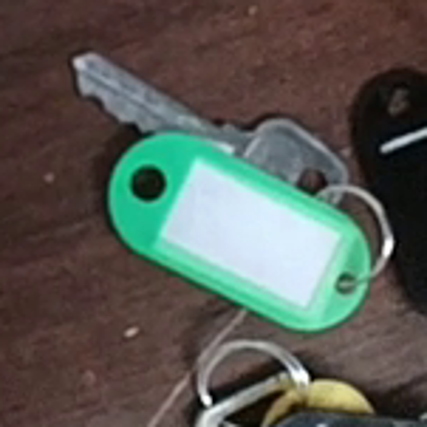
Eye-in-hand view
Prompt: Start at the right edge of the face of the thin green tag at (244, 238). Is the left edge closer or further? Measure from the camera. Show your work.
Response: Normal (right, down, forward): (0.18, -0.05, -0.98)
Result: closer

